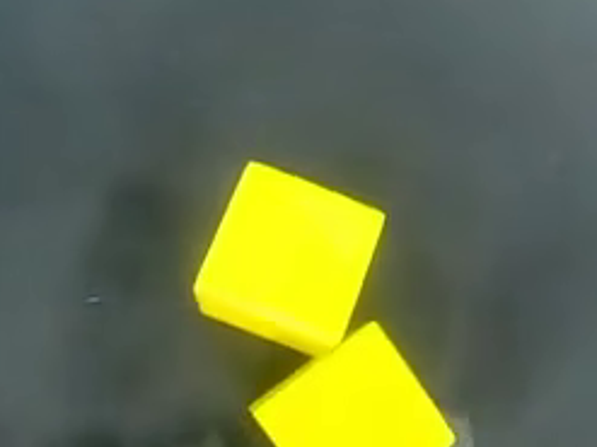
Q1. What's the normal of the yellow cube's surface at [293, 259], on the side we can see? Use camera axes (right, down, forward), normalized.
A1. (0.11, -0.27, -0.96)

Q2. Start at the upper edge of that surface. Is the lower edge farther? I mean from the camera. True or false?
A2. false

